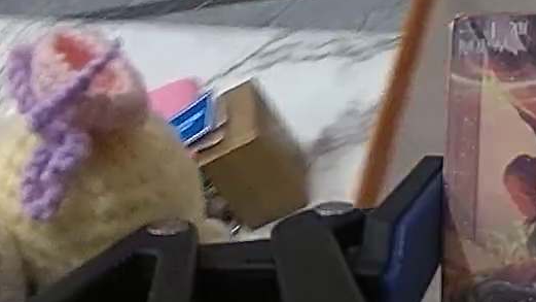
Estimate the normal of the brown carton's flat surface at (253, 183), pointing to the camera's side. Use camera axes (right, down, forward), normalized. x=0.07, y=0.60, z=-0.80
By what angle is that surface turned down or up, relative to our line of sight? 39 degrees down.
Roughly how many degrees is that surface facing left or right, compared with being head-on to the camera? 4 degrees right.
